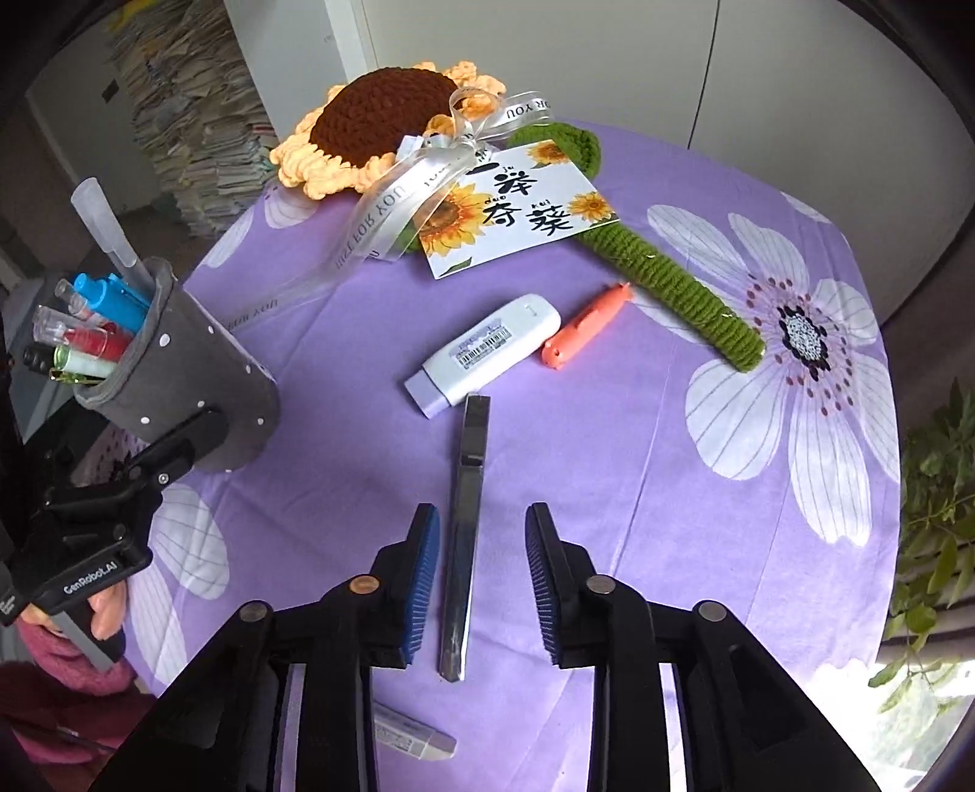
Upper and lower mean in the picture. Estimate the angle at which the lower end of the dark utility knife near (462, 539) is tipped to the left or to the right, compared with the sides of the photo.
to the left by 6 degrees
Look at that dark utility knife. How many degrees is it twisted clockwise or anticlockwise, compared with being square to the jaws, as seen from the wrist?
clockwise by 6 degrees
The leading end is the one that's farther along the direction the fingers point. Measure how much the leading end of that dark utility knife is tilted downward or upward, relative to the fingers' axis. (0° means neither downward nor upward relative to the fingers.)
upward by 55 degrees
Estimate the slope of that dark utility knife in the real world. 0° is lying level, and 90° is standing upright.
2 degrees
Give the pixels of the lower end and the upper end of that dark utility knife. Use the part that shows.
(448, 681) and (476, 394)
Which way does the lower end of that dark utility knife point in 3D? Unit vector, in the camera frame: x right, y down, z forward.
(-0.09, 0.92, -0.39)
